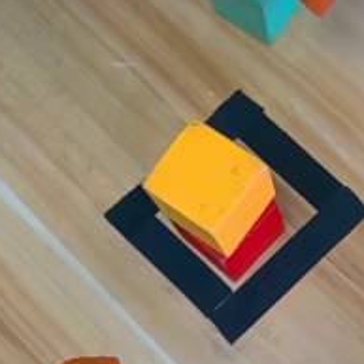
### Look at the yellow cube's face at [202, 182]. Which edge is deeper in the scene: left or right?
left

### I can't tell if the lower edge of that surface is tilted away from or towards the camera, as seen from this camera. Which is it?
towards

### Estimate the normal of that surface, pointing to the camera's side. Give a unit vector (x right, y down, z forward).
x=-0.20, y=-0.37, z=-0.91

